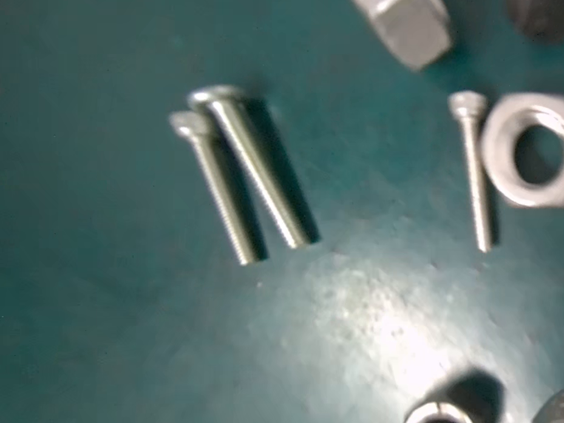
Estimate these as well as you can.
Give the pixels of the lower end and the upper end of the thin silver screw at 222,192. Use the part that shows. 249,264 and 191,111
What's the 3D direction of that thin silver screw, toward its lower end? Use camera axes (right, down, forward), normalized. x=0.24, y=0.97, z=-0.07
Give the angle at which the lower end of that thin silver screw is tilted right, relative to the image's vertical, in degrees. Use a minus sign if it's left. 21
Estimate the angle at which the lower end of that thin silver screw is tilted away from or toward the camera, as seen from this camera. 7 degrees toward the camera
